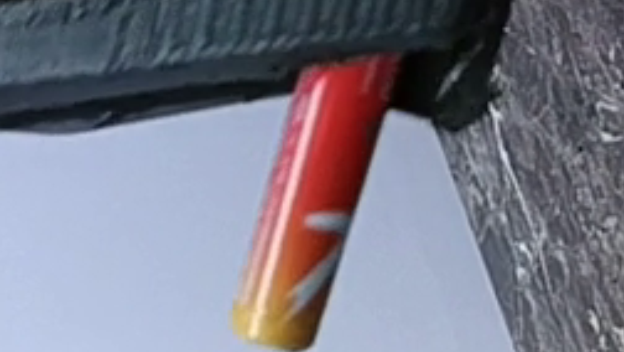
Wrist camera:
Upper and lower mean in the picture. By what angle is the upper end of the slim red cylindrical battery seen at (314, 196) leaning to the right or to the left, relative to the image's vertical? 17 degrees to the right
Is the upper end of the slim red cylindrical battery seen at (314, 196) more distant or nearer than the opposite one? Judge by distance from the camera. nearer
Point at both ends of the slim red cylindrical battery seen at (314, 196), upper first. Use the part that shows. (361, 45) and (268, 346)
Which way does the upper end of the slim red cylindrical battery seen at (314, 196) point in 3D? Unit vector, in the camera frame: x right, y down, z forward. (0.29, -0.95, -0.13)
